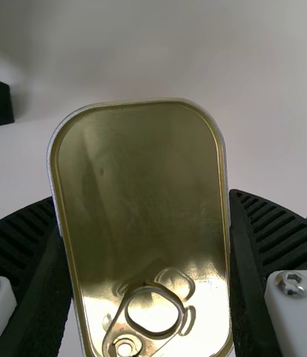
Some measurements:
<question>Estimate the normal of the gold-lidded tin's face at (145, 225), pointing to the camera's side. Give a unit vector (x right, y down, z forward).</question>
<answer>[0.02, 0.06, -1.00]</answer>
